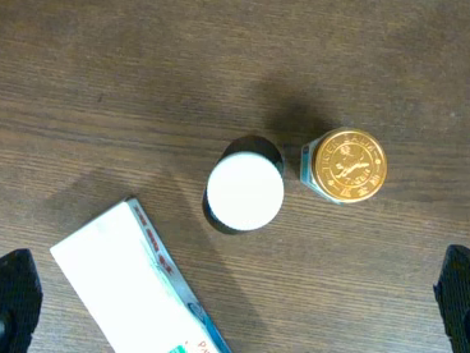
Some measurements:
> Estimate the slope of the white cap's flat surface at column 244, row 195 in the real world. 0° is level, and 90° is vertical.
18°
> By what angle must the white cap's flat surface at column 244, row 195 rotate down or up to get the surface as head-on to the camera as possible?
turn it up by 21°
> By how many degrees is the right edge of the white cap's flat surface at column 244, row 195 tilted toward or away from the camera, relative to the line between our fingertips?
away by 1°
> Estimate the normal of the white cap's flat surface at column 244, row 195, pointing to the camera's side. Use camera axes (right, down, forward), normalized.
[-0.01, 0.32, -0.95]
